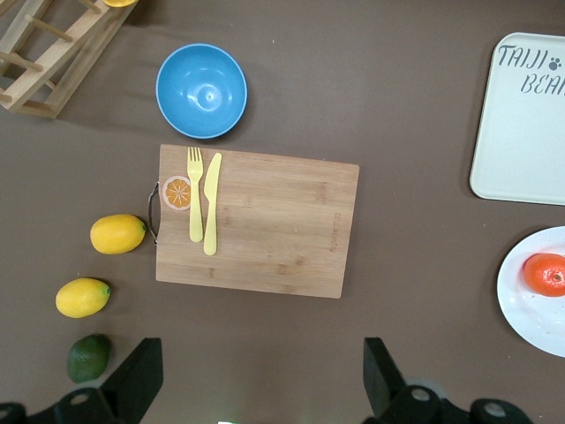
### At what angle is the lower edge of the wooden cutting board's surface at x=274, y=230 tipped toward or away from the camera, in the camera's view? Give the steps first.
Normal (right, down, forward): (0.01, 0.18, -0.98)
Result: 13 degrees away from the camera

